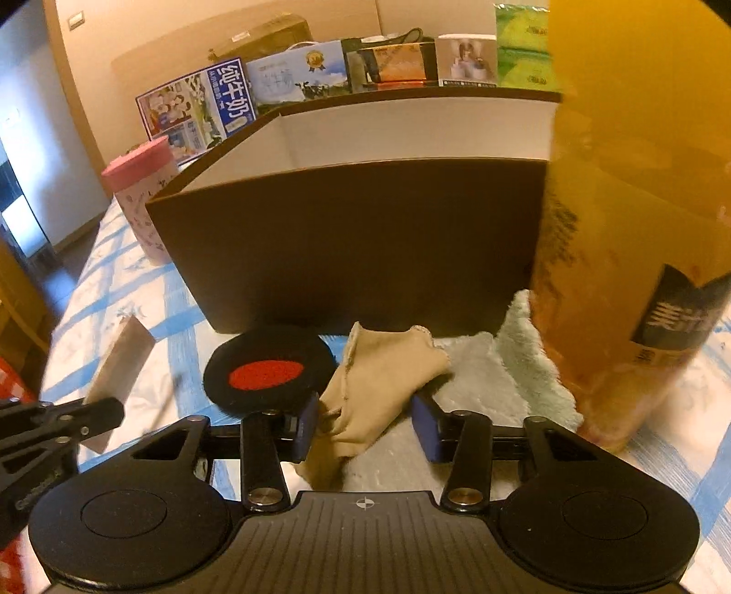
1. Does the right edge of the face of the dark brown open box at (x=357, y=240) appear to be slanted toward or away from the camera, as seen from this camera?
toward
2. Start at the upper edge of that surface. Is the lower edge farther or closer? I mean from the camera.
farther
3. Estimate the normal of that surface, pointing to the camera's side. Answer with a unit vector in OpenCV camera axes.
x=-0.17, y=0.69, z=-0.71
